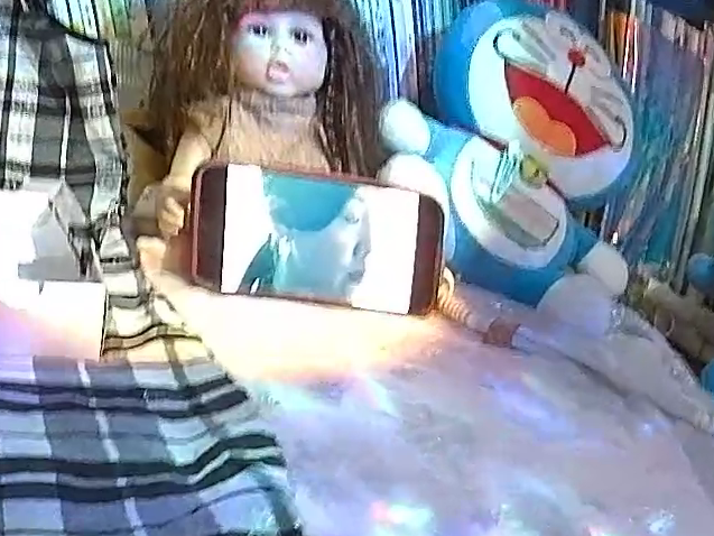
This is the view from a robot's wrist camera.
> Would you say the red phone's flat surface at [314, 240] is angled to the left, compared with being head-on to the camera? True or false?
false
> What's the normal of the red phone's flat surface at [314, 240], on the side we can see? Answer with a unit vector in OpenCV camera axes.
(0.41, 0.10, -0.91)
